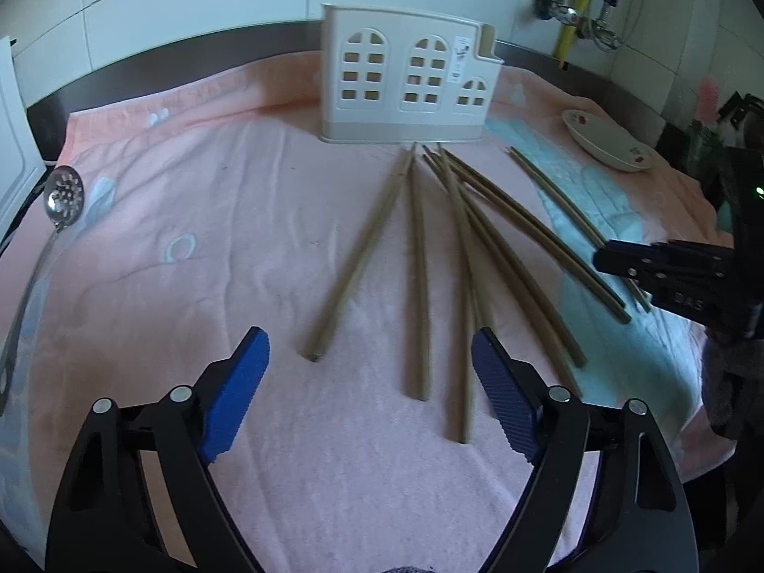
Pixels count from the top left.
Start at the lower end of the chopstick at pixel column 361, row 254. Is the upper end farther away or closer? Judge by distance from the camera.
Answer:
farther away
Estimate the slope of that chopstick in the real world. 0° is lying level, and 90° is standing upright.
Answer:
0°
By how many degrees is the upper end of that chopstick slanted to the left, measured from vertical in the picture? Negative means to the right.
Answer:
-26
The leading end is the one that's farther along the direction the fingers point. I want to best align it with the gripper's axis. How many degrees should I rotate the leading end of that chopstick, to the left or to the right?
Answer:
turn it 22° left
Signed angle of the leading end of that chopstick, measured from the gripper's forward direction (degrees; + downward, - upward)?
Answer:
-32
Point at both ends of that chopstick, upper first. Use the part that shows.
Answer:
column 412, row 148 and column 310, row 360
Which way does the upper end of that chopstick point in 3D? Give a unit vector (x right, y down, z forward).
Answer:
(0.29, -0.76, 0.57)
